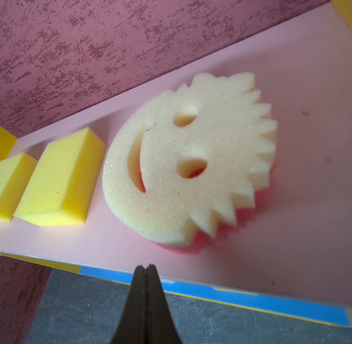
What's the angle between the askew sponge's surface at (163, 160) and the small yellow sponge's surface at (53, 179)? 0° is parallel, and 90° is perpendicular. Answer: 2 degrees
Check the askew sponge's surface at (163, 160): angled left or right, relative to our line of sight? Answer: left
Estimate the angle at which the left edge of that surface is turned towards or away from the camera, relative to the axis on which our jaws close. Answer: away by 29 degrees
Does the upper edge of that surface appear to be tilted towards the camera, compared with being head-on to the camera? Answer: no
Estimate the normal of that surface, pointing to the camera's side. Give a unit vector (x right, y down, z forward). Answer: (-0.34, -0.51, -0.79)
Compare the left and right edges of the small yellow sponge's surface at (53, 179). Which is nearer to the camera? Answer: right
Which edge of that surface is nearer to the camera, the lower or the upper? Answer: lower
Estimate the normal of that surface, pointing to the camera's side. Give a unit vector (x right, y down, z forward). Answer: (-0.38, -0.50, -0.78)
